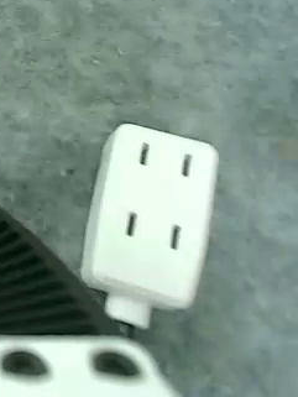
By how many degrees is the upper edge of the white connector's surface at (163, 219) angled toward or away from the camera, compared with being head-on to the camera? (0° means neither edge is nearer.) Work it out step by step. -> Normal (right, down, forward): x=0.32, y=-0.21, z=-0.92
Result: 11 deg away
